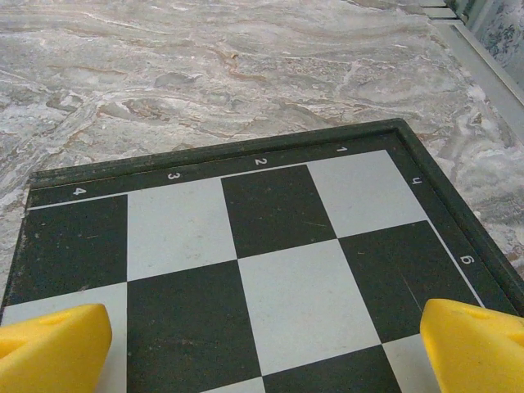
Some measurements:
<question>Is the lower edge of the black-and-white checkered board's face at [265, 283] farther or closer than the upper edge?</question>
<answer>closer</answer>
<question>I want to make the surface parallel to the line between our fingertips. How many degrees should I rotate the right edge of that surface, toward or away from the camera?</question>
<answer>turn it toward the camera by 2°</answer>
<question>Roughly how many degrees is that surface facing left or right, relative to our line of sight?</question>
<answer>right by 2°</answer>
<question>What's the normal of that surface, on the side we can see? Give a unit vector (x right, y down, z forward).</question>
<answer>(0.02, -0.59, -0.81)</answer>
